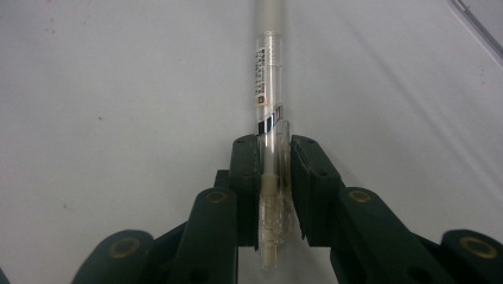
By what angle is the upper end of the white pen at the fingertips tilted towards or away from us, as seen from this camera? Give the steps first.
Ends: upper (x=265, y=0); lower (x=279, y=268)
Axis, lower to upper (right, down, forward): x=-0.04, y=-0.99, z=0.15
Result: away by 12 degrees
